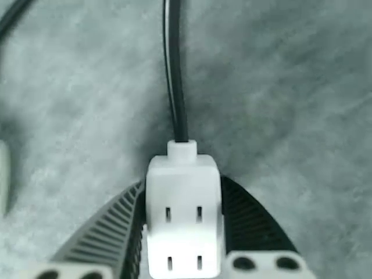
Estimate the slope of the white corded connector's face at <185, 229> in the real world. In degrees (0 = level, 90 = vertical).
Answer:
18 degrees
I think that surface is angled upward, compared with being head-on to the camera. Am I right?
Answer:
No
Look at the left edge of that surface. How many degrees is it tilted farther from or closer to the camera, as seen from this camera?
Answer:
4 degrees farther from the camera
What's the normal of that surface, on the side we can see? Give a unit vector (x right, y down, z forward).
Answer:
(-0.05, 0.17, -0.98)
